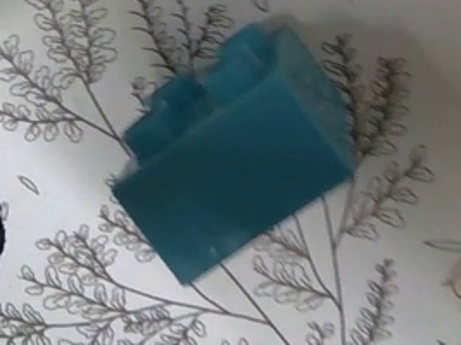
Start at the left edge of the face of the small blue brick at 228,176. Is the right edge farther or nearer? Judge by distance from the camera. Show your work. Normal (right, down, forward): x=-0.15, y=0.44, z=-0.88
Result: nearer
